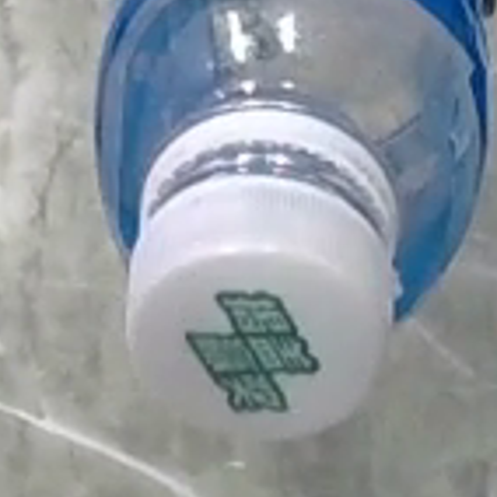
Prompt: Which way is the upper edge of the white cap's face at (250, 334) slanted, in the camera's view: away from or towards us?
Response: towards

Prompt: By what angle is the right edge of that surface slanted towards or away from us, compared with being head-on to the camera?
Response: towards by 8°

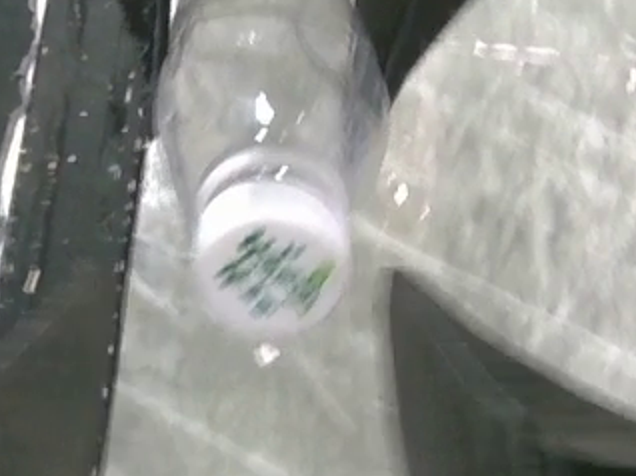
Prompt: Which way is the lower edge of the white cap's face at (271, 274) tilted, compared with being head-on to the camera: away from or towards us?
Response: away

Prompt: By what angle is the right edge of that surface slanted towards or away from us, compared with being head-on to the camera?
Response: away by 3°

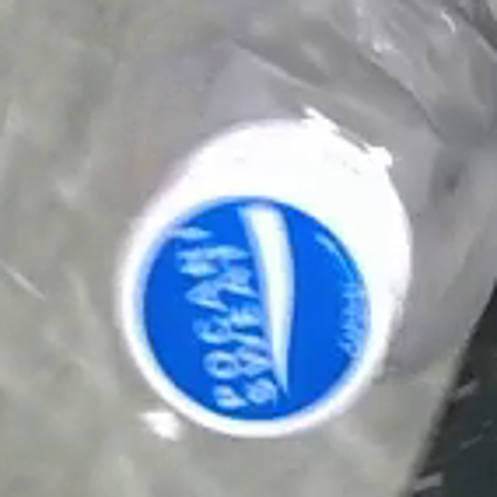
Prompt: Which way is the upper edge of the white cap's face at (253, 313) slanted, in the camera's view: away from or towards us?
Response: towards

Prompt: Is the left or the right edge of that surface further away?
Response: left

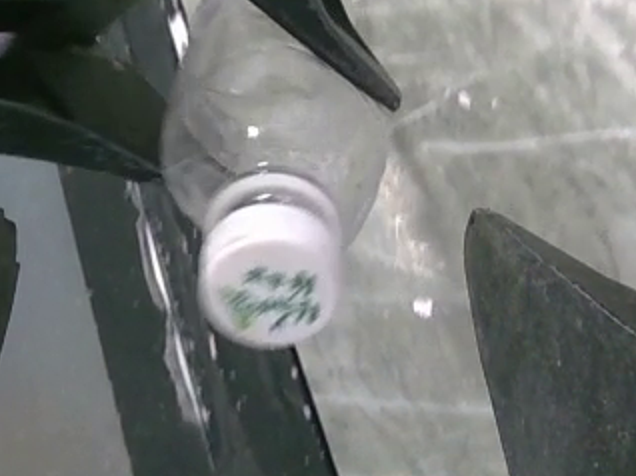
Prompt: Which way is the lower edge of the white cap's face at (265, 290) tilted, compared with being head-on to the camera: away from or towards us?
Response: away

